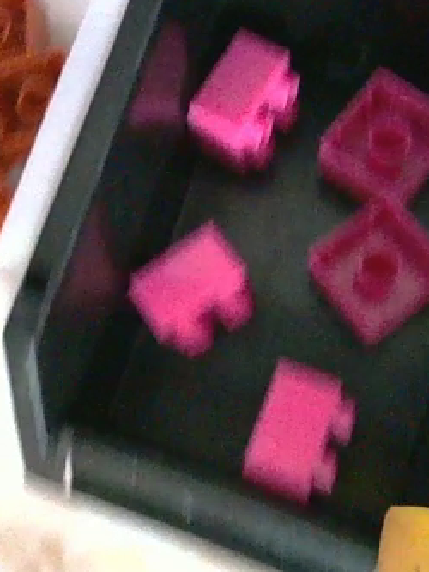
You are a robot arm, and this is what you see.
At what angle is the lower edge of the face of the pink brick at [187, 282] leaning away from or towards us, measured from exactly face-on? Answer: Towards us by 12°
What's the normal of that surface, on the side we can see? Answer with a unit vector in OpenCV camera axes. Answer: [-0.12, -0.19, -0.97]
